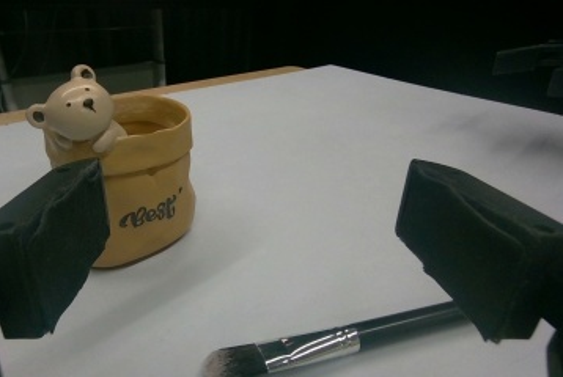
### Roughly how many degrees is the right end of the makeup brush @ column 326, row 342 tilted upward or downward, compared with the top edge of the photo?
Up by 12 deg.

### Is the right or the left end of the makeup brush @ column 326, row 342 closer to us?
Left.

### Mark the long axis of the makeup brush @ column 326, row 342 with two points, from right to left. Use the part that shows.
column 464, row 314 and column 203, row 367

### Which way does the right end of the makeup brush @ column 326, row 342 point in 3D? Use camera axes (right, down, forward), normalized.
[0.93, -0.09, 0.35]

